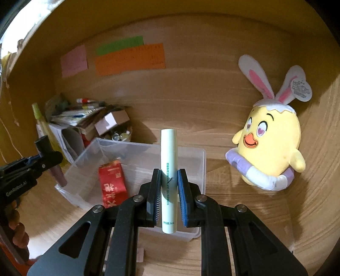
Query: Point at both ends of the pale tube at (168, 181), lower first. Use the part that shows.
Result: (168, 233) and (169, 129)
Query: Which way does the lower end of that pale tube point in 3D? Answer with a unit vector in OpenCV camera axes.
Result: (0.00, 0.99, -0.12)
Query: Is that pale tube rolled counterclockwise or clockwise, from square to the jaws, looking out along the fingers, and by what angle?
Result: 0°
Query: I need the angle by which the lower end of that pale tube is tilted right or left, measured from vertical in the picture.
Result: 0°
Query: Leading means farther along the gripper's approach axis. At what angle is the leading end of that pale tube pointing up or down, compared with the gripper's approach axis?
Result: up by 70°
